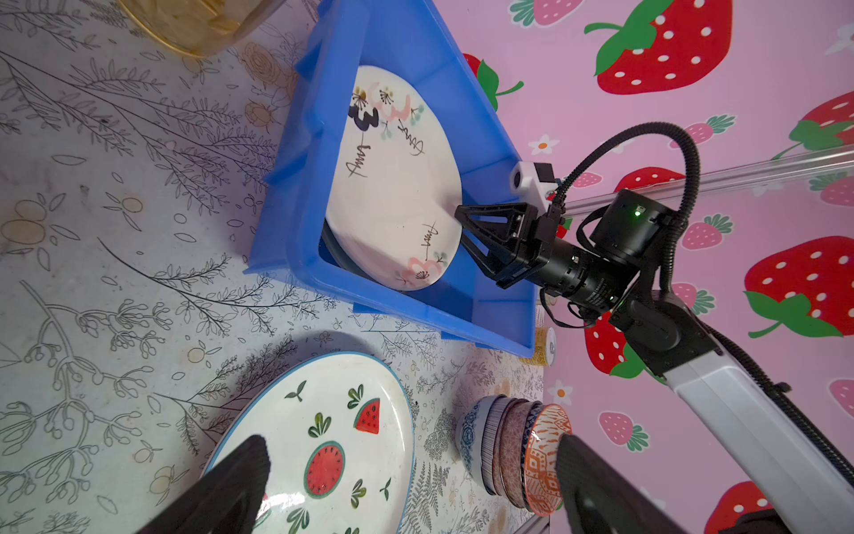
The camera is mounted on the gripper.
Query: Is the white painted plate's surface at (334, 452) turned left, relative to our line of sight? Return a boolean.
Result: false
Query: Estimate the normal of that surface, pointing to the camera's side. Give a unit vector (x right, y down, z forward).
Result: [0.79, -0.07, -0.61]
